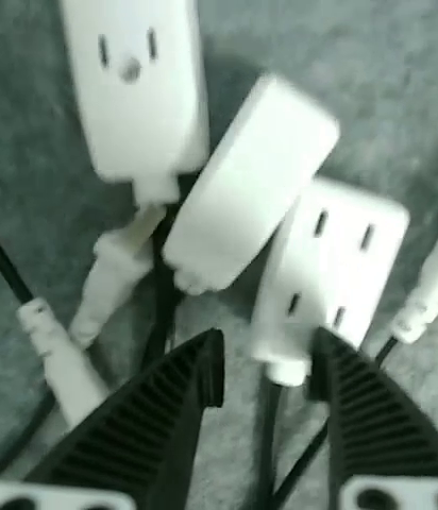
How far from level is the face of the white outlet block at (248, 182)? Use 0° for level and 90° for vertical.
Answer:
2 degrees.
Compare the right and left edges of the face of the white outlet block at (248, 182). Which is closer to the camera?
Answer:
Right.
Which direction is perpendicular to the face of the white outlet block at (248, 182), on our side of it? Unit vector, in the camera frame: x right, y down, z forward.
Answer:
x=-0.20, y=0.19, z=-0.96
